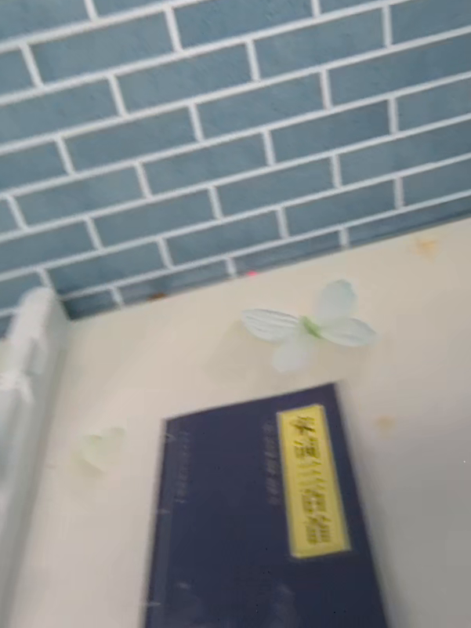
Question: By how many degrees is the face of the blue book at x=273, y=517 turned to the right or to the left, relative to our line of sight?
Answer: to the left by 15°

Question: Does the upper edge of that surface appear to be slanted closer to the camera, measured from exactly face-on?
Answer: no

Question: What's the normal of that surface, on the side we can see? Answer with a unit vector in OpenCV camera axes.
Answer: [-0.25, -0.76, -0.60]

